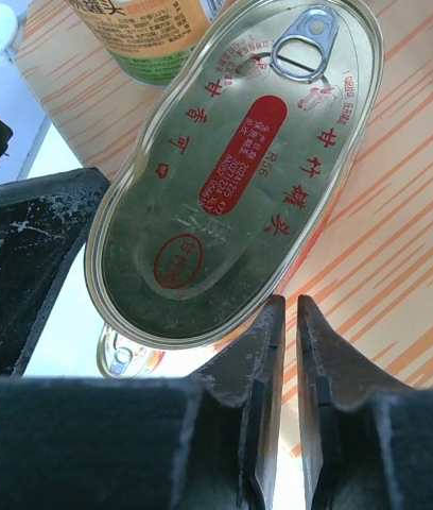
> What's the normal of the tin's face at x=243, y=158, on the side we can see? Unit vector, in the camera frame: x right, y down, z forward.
[-0.22, -0.20, -0.95]
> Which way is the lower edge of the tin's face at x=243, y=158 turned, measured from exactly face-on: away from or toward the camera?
Toward.
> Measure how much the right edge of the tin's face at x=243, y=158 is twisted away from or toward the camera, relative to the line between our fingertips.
Toward by 3°.
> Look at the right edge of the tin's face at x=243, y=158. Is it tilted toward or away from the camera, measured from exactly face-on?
Toward.
